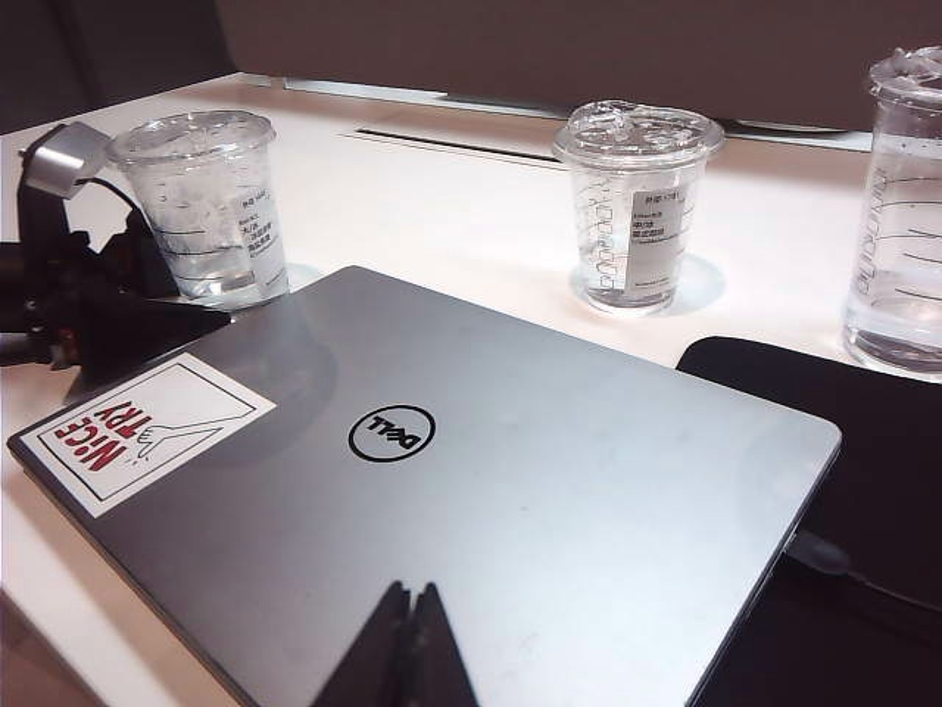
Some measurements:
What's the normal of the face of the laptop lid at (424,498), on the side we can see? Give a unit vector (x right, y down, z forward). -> x=-0.09, y=-0.83, z=-0.55
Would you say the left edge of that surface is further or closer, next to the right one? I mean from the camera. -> Further.
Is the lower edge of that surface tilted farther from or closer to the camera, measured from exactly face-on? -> Closer.
